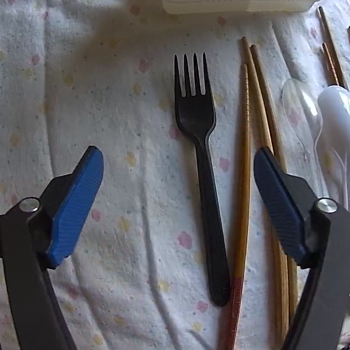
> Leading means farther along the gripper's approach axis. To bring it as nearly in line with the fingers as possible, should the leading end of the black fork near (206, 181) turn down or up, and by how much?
Turn it down by 54°.
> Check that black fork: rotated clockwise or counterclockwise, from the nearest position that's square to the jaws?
Counterclockwise.
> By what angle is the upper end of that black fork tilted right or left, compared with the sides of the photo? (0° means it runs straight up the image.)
Left by 8°.
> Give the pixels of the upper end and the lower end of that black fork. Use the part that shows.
(187, 53) and (221, 307)
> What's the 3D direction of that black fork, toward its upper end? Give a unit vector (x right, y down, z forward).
(-0.12, -0.99, 0.02)
